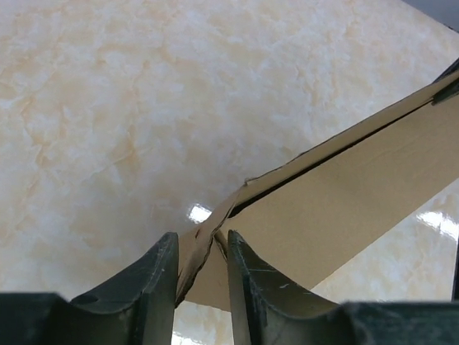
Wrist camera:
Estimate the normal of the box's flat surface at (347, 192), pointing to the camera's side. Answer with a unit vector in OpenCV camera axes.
[0.37, -0.22, -0.90]
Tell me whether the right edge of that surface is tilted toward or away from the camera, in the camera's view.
Away.
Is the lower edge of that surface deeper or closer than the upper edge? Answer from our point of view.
Closer.
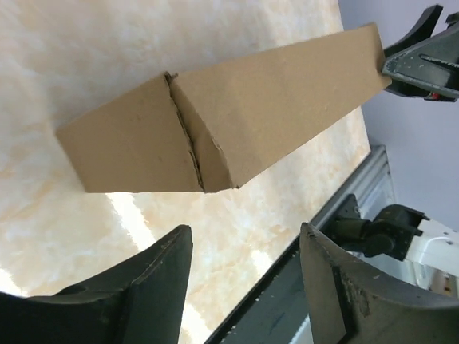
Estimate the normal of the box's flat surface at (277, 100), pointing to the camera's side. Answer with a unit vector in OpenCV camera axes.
[0.60, -0.23, -0.77]
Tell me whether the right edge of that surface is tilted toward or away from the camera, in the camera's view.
Away.
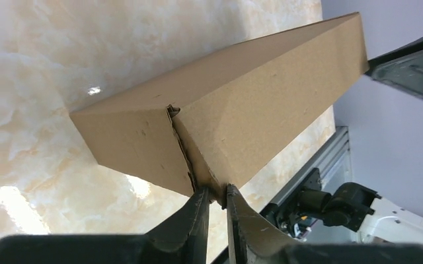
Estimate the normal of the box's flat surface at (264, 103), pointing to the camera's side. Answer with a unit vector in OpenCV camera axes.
[0.65, -0.04, -0.76]
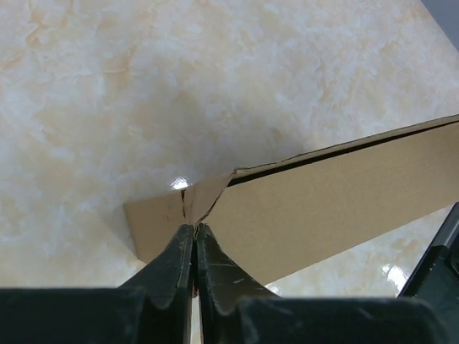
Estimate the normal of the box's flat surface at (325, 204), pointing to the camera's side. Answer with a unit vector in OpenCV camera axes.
[0.43, -0.07, -0.90]
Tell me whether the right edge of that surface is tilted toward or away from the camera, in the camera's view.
Away.
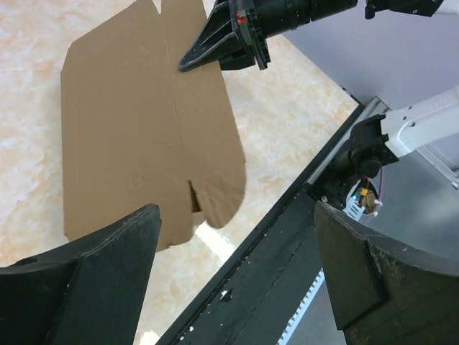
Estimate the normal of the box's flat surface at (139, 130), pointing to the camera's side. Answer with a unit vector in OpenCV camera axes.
[-0.43, -0.24, -0.87]
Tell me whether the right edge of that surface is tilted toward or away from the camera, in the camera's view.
Toward.
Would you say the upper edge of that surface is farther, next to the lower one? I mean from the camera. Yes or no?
Yes.
